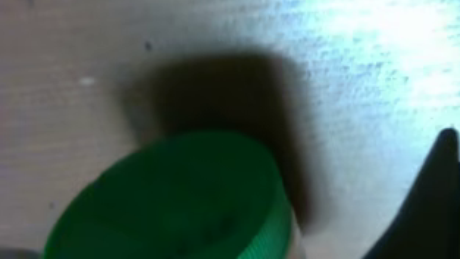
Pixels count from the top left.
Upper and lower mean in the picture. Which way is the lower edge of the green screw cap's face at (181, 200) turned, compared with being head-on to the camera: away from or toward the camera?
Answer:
toward the camera
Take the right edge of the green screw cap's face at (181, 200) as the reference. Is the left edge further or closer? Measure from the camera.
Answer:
further
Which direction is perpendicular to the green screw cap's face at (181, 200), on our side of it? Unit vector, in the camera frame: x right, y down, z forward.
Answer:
[-0.26, -0.67, -0.69]
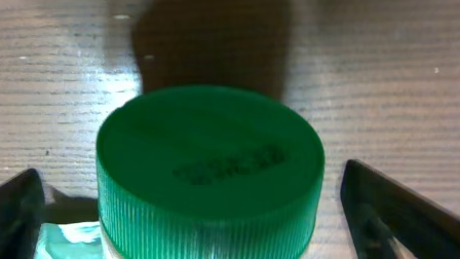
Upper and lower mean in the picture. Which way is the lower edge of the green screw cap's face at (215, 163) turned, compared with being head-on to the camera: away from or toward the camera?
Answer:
toward the camera
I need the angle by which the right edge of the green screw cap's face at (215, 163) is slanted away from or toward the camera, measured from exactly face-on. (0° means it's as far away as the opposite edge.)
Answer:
7° away from the camera
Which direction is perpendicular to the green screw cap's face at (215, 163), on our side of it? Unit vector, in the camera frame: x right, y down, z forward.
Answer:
[0.11, -0.80, -0.58]
